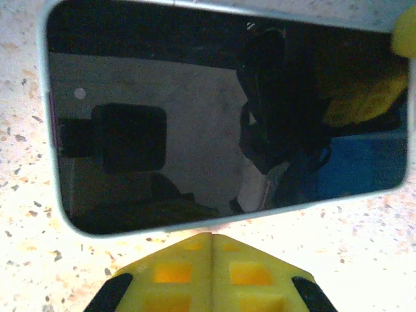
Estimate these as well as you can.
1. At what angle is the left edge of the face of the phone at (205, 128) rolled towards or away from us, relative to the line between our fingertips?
19° towards us
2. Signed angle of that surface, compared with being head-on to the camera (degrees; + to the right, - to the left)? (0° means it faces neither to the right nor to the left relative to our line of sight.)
17
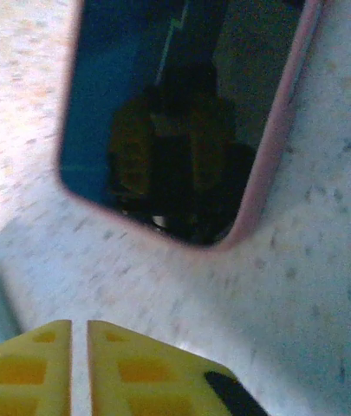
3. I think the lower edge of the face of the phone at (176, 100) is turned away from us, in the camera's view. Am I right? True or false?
false
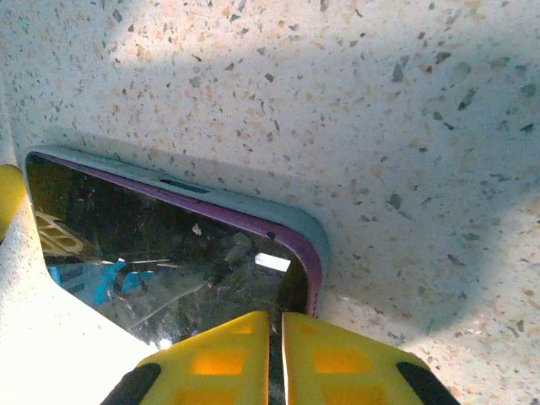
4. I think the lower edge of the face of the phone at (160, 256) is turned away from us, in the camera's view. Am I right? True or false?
true
